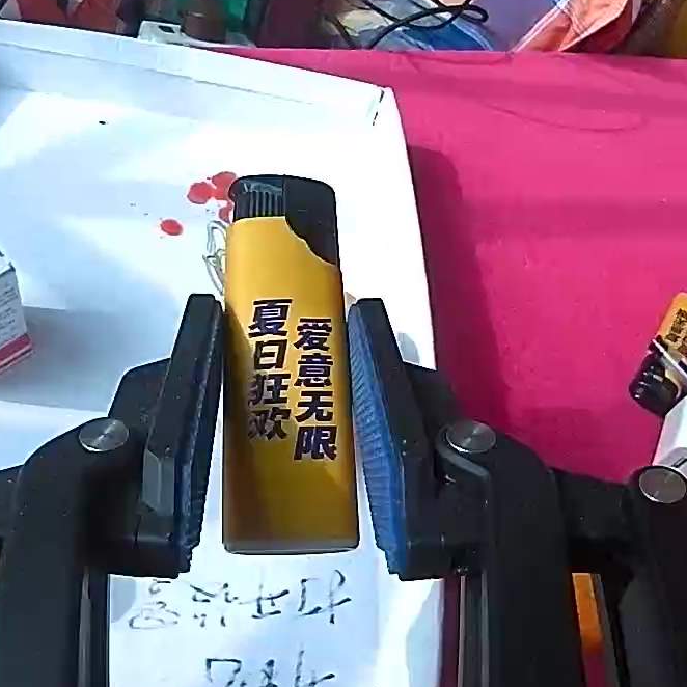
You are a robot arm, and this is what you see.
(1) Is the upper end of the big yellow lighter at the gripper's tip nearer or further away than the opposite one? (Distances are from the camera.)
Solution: further away
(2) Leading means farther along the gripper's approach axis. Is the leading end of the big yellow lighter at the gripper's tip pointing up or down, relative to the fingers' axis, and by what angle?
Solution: up by 35 degrees
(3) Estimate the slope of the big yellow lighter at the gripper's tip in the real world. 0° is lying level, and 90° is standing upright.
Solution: 12 degrees
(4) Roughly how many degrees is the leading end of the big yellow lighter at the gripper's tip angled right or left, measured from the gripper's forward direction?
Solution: left by 3 degrees
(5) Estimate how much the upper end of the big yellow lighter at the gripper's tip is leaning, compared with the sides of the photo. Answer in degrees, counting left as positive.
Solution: 3
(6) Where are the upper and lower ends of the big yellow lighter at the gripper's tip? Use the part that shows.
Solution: x=277, y=174 and x=298, y=553
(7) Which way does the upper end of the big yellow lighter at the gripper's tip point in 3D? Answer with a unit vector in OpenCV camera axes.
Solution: [-0.10, -0.91, 0.40]
